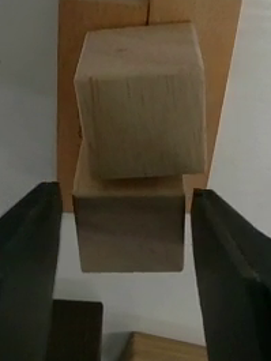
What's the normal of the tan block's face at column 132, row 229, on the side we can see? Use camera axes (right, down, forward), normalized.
x=-0.01, y=0.62, z=-0.79
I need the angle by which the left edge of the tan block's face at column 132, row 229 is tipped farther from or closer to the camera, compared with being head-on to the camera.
farther by 1 degree
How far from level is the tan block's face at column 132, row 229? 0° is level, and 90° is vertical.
1 degree
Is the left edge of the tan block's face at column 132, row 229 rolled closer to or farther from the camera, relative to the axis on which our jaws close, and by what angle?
farther by 1 degree
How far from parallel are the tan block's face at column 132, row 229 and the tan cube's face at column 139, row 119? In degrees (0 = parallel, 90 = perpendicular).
3 degrees
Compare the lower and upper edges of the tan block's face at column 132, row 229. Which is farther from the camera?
lower
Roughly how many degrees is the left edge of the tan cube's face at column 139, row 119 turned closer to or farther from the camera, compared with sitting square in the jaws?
farther by 3 degrees
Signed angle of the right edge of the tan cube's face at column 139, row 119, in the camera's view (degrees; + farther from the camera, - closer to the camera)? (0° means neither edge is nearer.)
-2
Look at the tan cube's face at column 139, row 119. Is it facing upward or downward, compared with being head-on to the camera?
down
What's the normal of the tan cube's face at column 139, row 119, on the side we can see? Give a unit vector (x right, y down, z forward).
x=-0.03, y=0.58, z=-0.81
